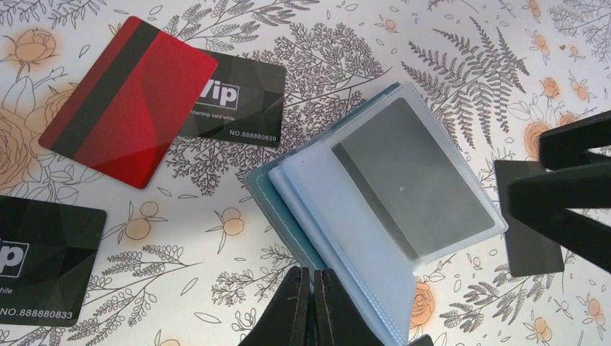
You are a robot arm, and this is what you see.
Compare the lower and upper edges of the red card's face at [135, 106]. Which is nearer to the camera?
lower
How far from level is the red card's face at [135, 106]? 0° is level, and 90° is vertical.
0°
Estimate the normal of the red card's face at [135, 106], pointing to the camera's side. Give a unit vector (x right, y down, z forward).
x=0.29, y=-0.19, z=-0.94
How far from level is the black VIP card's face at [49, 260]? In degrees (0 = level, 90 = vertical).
0°
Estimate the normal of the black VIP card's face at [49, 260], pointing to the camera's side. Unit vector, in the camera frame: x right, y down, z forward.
x=0.28, y=-0.18, z=-0.94
